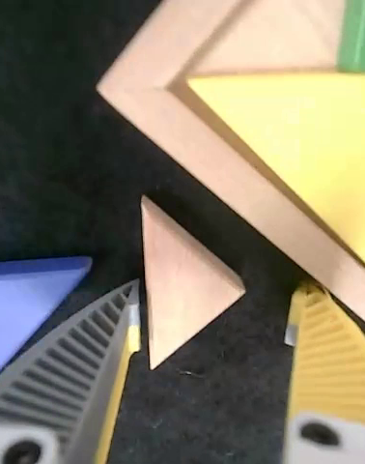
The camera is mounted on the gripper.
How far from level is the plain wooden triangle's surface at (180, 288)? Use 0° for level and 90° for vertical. 2°
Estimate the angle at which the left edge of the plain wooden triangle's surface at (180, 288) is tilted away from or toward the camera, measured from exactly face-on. 1° toward the camera
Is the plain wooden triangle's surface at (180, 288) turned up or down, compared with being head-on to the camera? Down
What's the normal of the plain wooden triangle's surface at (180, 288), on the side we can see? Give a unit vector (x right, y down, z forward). (0.03, 0.43, -0.90)
